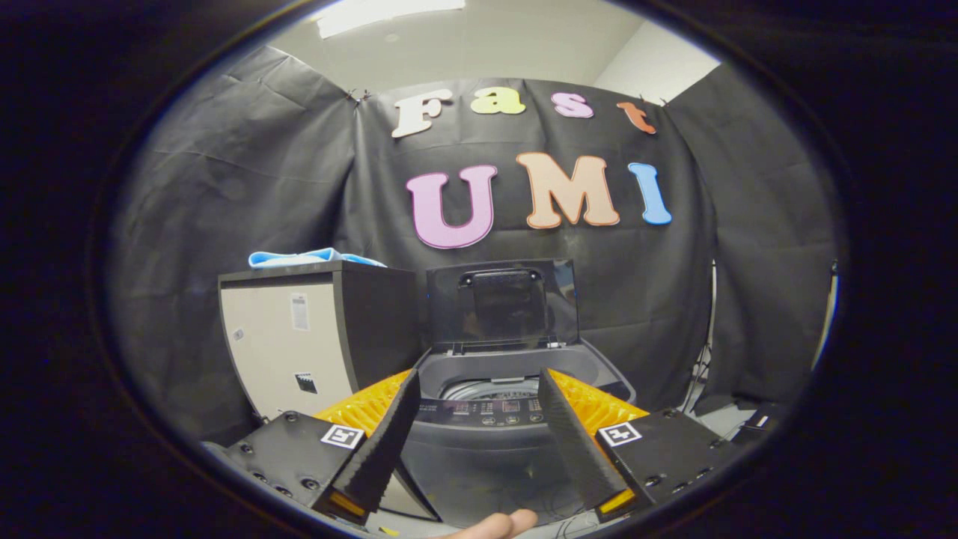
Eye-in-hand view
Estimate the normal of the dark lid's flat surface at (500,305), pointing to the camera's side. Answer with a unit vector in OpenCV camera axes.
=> x=-0.09, y=-0.08, z=-0.99
